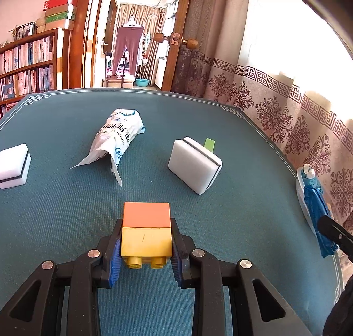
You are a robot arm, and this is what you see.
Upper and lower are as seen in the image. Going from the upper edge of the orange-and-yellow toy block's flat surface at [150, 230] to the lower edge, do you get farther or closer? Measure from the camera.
Closer
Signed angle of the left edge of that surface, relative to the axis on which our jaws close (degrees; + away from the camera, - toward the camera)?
-2
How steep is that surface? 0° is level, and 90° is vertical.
8 degrees
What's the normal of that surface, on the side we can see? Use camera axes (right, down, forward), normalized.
(0.19, -0.64, -0.74)
